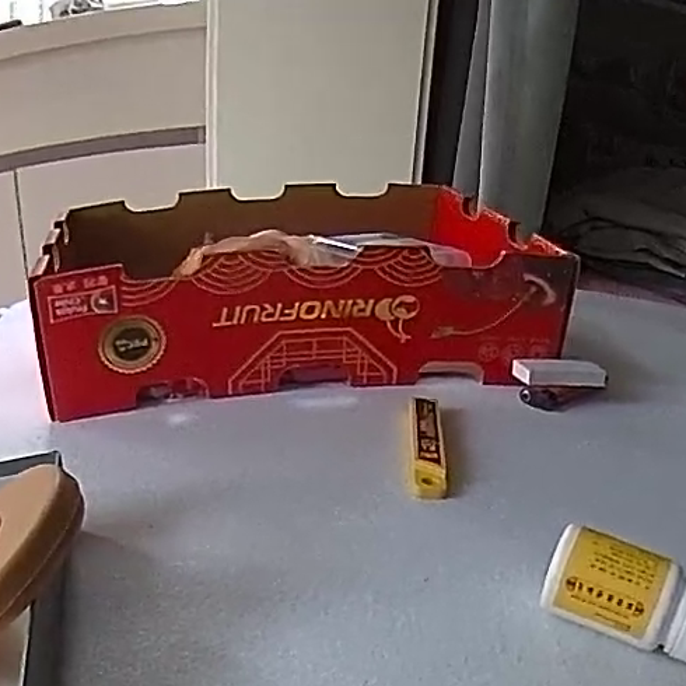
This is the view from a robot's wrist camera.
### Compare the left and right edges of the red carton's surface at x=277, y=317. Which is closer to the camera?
left

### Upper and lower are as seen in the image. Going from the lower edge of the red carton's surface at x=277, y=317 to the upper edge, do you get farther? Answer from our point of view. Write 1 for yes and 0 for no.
0

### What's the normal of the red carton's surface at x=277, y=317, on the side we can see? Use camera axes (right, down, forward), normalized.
x=0.21, y=0.35, z=-0.91

